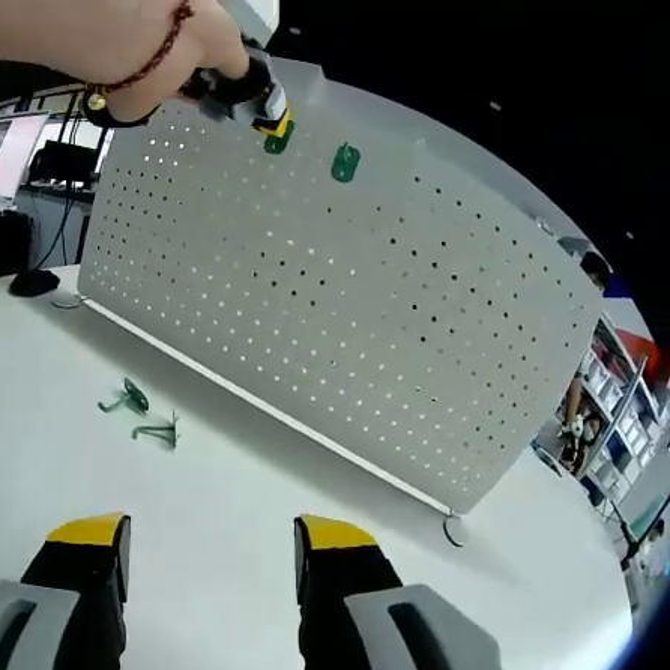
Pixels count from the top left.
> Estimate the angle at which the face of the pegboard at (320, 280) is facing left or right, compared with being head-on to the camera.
left by 9°
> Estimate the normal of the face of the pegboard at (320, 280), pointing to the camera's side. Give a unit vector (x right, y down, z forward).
[-0.11, 0.22, -0.97]
